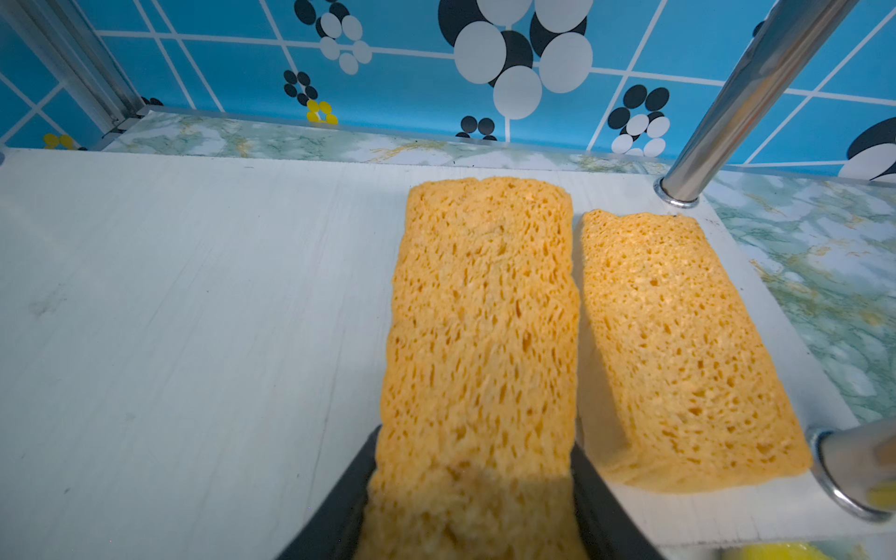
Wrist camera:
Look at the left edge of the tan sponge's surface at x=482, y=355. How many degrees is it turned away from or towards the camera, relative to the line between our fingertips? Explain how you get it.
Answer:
Normal (right, down, forward): x=-0.05, y=-0.41, z=-0.91
Line between the fingertips: x=1.00, y=0.00, z=-0.05
Result: 0 degrees
